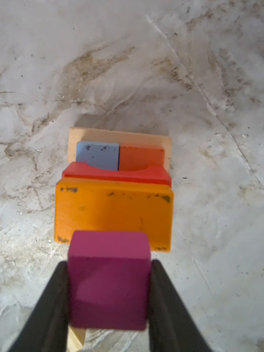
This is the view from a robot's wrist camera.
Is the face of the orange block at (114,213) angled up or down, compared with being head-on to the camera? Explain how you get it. Normal (right, down, forward): x=0.03, y=0.21, z=-0.98
Result: down
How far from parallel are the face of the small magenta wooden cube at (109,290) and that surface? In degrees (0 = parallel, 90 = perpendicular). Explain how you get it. Normal (right, down, forward): x=0.06, y=0.26, z=-0.96
Other normal: x=0.03, y=0.21, z=-0.98
Result: 3 degrees
